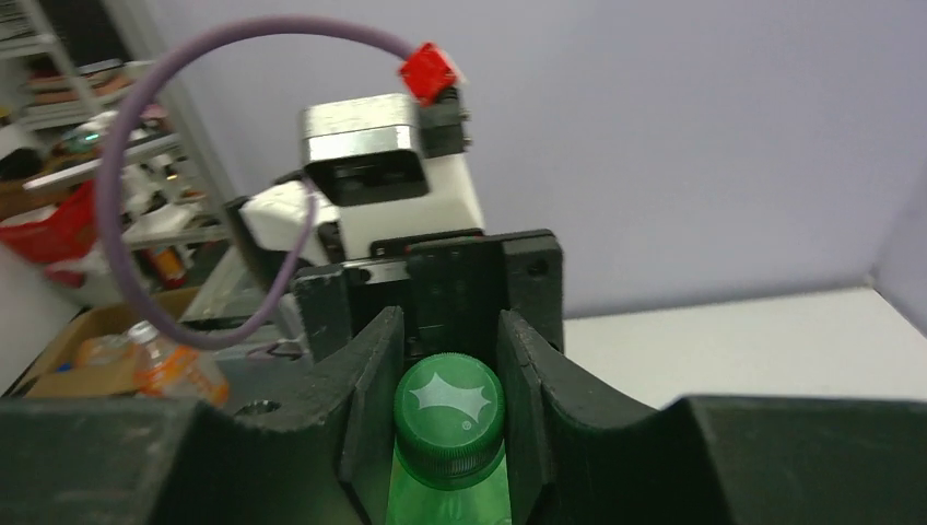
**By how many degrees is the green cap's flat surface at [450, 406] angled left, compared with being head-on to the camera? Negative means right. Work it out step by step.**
Normal (right, down, forward): [0.02, -0.63, -0.77]
Result: 0

